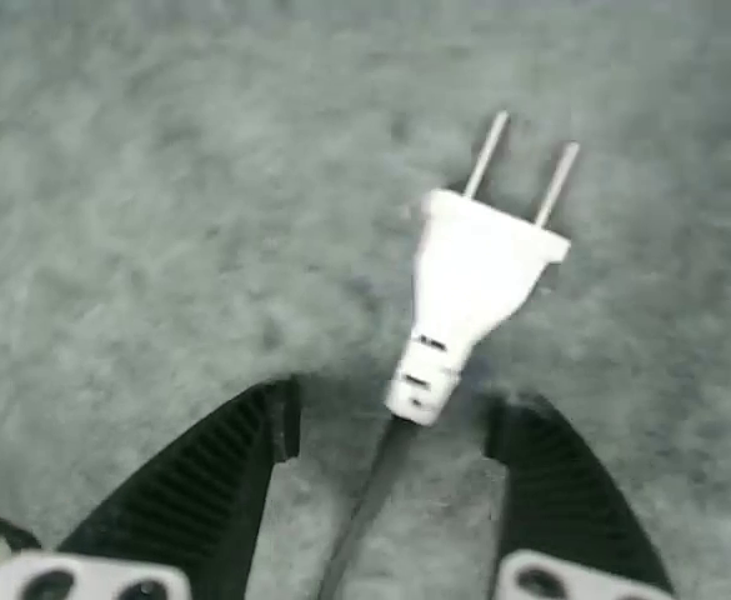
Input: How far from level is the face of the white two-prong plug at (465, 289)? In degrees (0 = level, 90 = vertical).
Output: 2°
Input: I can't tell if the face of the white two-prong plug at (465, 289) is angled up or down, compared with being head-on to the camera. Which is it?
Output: down
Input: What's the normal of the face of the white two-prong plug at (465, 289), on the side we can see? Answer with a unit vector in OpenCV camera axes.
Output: (-0.01, 0.45, -0.89)
